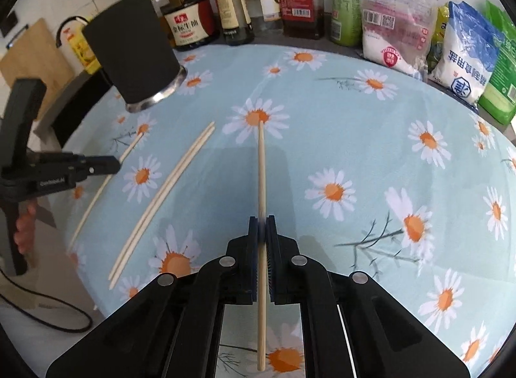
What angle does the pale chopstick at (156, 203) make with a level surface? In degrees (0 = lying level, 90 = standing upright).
1°
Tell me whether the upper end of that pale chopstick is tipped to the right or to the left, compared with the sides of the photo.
right
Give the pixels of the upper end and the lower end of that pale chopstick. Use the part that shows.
(215, 123) and (108, 288)
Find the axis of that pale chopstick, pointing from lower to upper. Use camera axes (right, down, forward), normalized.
x=0.49, y=-0.82, z=0.29
